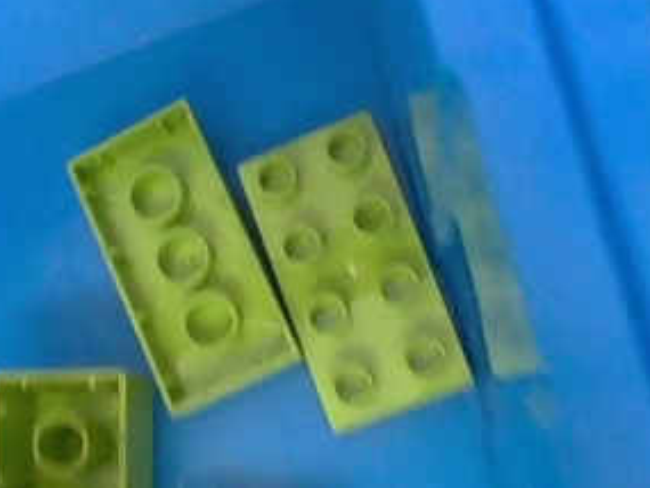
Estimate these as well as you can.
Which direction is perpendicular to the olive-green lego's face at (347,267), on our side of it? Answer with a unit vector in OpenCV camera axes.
x=-0.12, y=-0.18, z=-0.98

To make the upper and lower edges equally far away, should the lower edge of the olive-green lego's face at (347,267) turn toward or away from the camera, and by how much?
Turn it away from the camera by 9 deg.

